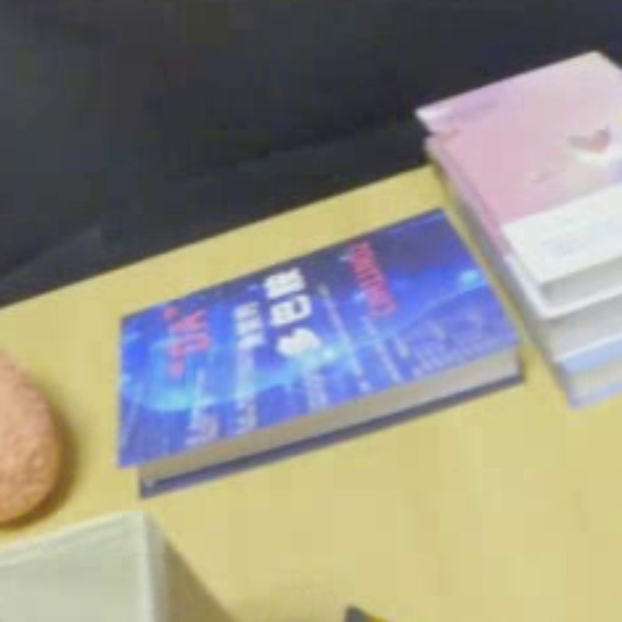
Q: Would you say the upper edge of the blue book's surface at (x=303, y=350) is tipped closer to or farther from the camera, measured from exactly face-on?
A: Farther.
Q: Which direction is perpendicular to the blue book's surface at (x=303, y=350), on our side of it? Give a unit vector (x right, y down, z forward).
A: (-0.27, -0.73, -0.63)
